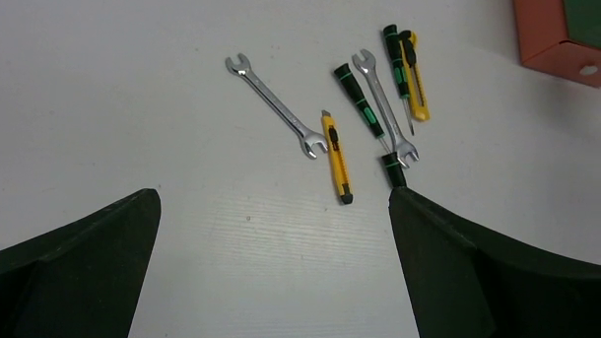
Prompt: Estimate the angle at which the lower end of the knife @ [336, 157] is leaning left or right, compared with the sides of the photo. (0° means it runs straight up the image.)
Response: Right by 13 degrees

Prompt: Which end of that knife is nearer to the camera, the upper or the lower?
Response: Lower

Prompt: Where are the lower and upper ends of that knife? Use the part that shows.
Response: [347, 204] and [325, 110]

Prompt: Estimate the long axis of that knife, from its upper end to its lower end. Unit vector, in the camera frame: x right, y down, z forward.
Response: [0.19, 0.96, -0.19]

